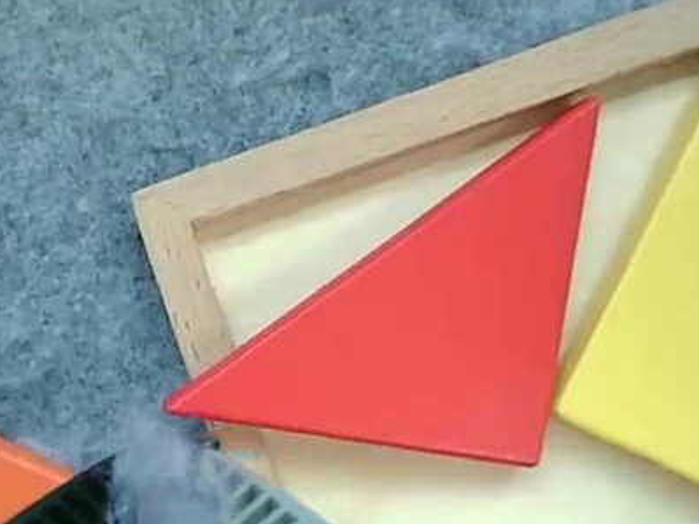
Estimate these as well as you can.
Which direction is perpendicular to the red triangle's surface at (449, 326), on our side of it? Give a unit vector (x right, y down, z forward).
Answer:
(0.22, -0.10, -0.97)
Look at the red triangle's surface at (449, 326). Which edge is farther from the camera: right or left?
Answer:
right
